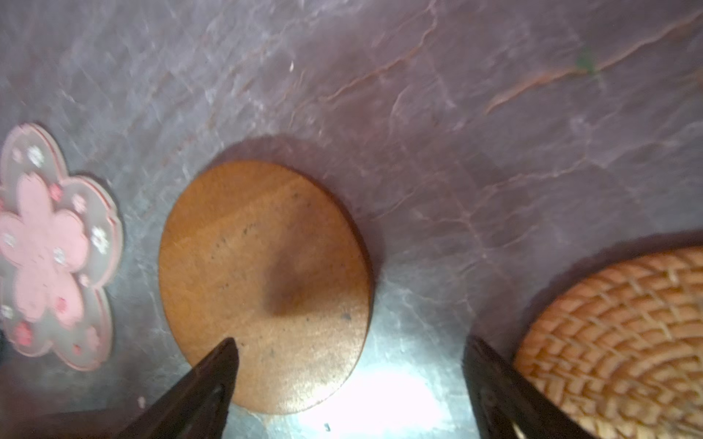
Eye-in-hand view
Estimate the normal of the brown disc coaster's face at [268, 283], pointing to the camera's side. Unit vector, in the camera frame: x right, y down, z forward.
x=-0.24, y=0.09, z=-0.97
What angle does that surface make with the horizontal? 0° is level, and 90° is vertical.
2 degrees
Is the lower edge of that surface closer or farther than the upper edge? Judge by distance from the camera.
Farther
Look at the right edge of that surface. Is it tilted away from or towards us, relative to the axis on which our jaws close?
Towards
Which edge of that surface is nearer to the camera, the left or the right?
Right
